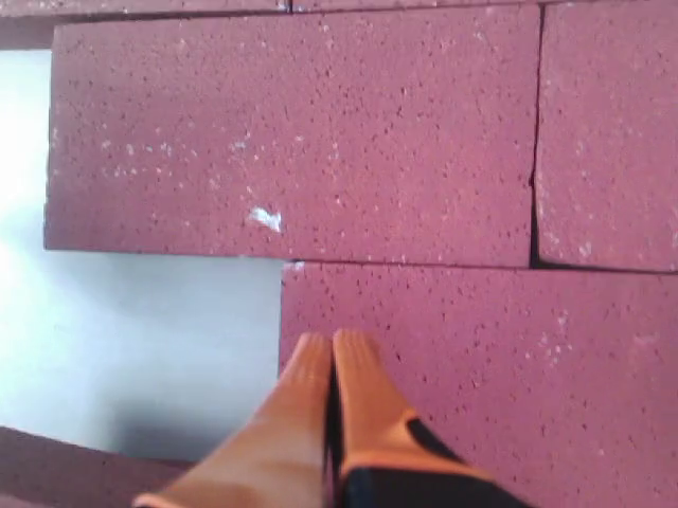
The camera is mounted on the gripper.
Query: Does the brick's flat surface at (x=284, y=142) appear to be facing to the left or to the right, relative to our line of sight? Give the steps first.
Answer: Normal (right, down, forward): (-0.19, 0.05, -0.98)
Result: Left.
